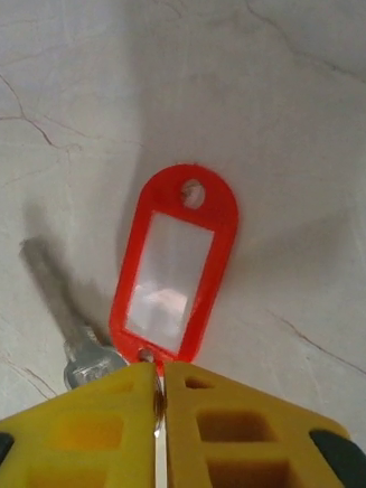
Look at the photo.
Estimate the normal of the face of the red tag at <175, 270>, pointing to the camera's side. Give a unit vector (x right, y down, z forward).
[-0.45, 0.23, -0.86]
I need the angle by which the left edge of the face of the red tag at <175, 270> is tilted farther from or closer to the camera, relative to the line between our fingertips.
30 degrees farther
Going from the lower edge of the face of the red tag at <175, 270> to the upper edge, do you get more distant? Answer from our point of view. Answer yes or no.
No
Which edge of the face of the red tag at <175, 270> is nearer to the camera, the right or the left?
Right
